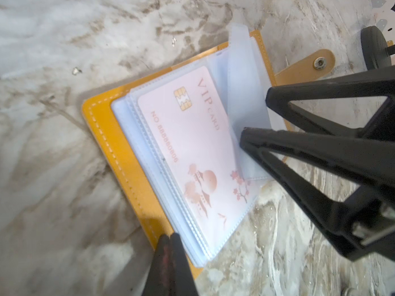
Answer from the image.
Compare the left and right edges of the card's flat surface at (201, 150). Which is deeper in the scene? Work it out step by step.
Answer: Normal (right, down, forward): x=0.64, y=-0.07, z=-0.76
Result: right
